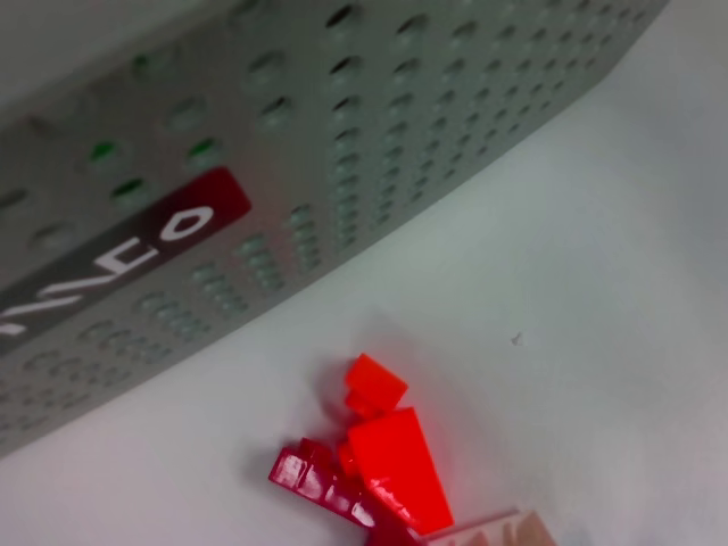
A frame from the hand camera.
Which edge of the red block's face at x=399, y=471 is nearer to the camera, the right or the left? the left edge
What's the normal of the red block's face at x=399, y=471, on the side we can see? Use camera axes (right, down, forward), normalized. (0.10, -0.16, -0.98)
